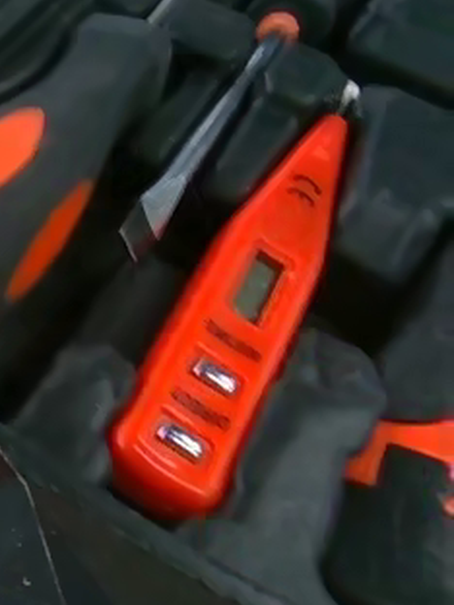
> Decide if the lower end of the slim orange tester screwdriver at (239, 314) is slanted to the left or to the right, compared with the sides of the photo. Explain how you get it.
Ends: lower (142, 509); upper (353, 84)
Result: left
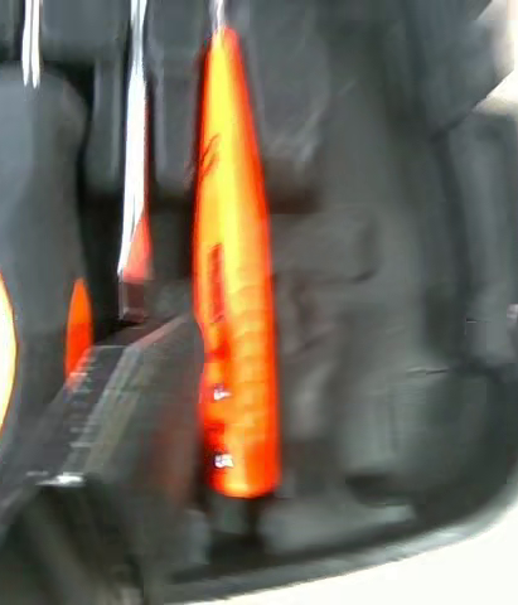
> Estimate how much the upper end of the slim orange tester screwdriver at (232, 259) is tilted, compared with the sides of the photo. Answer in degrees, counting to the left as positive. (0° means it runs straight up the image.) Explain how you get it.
Ends: upper (221, 0); lower (243, 498)
Result: 3
